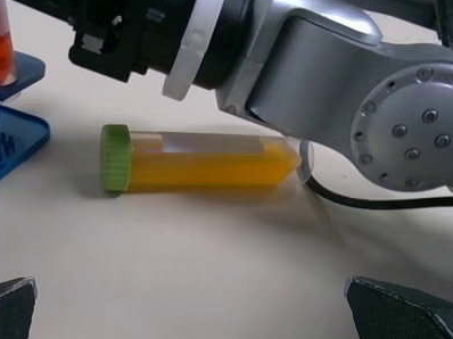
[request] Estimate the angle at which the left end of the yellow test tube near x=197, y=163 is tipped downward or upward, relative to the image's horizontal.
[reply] 1° upward
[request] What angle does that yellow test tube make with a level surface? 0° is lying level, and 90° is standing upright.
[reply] 3°
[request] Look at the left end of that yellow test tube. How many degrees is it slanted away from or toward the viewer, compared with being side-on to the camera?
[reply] 21° toward the viewer
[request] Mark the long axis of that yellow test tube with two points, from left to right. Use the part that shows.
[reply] x=100, y=161 and x=298, y=166
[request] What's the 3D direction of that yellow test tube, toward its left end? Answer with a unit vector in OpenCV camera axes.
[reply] x=-0.91, y=-0.03, z=-0.40
